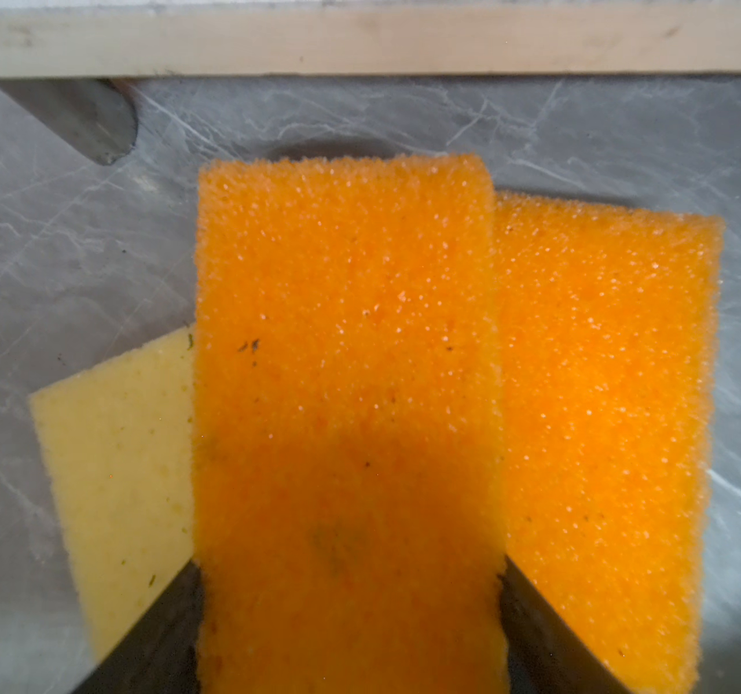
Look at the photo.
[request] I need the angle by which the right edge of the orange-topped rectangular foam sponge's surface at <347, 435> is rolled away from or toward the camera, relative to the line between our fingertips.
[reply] 3 degrees toward the camera
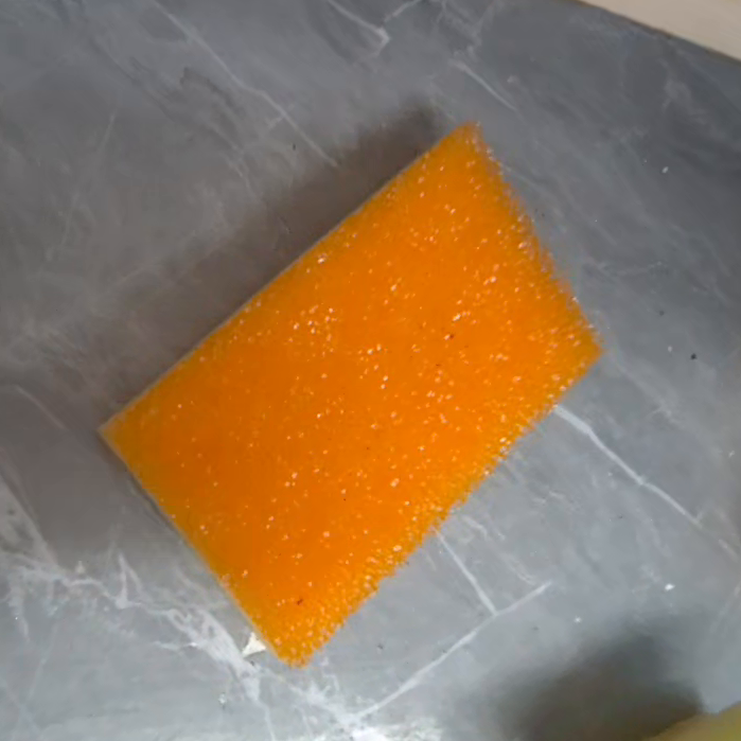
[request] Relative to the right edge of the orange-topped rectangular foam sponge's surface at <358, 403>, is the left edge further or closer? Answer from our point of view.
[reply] Closer
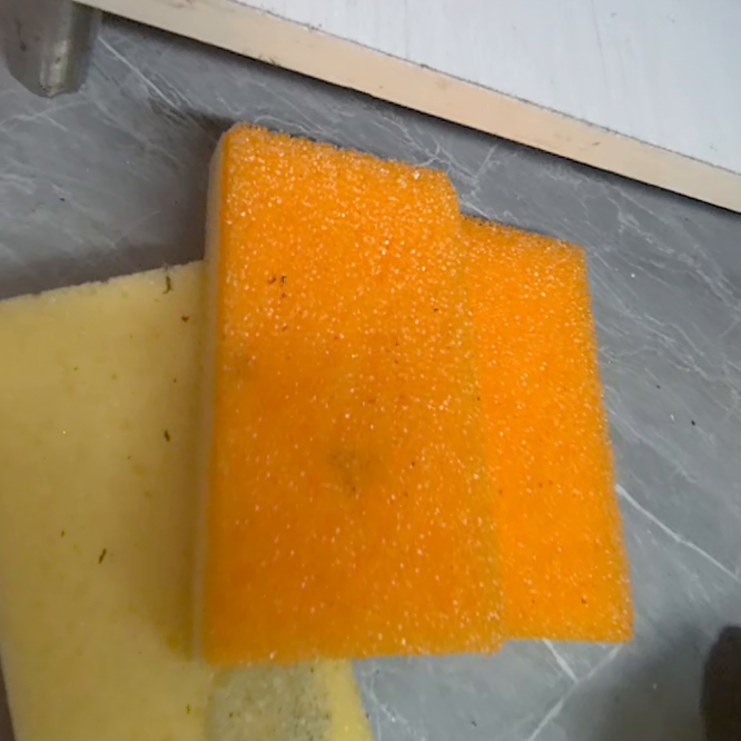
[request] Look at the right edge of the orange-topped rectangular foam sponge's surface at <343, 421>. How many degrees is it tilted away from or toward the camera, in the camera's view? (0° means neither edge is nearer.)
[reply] 25 degrees away from the camera
